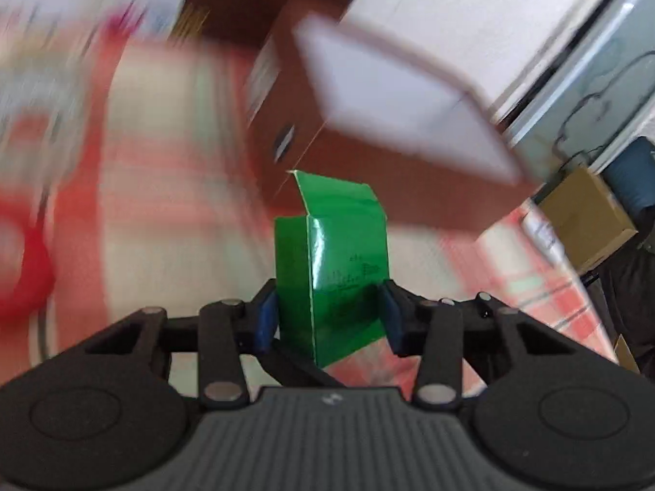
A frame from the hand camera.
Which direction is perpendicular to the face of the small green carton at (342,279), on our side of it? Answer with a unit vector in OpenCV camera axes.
(0.65, -0.02, -0.76)
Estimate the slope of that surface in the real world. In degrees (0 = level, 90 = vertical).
32 deg
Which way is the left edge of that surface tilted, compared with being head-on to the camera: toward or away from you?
toward me
